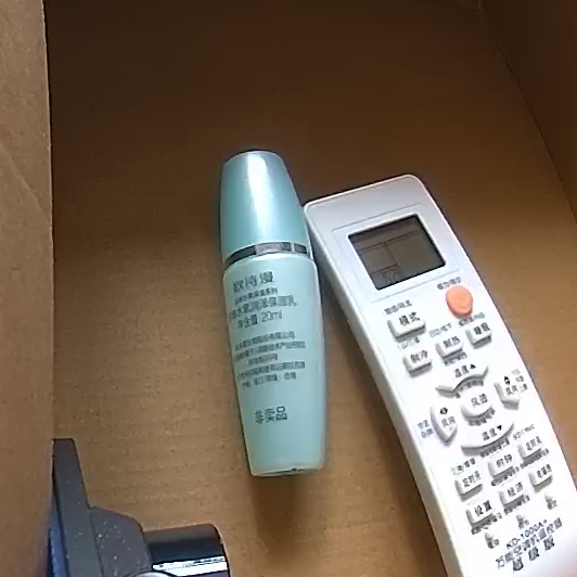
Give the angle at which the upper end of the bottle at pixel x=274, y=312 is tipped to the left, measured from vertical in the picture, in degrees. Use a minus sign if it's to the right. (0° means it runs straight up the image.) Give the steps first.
Ends: upper x=251, y=151; lower x=285, y=474
Result: 6
